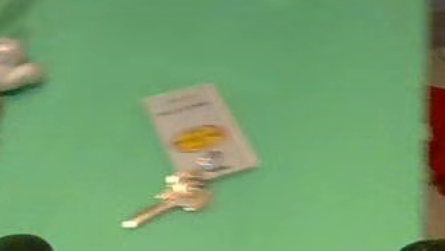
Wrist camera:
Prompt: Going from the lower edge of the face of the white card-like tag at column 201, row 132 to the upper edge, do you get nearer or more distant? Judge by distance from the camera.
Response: more distant

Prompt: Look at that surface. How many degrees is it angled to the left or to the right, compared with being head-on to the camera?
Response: 2 degrees right

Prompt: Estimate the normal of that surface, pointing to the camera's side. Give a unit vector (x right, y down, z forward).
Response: x=0.06, y=-0.69, z=-0.72

